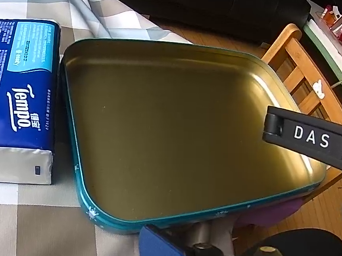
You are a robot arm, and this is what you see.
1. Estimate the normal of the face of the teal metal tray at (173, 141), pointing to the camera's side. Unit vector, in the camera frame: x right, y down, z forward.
[0.39, -0.58, -0.72]
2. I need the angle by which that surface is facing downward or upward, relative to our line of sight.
up by 36 degrees
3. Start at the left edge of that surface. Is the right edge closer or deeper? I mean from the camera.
deeper
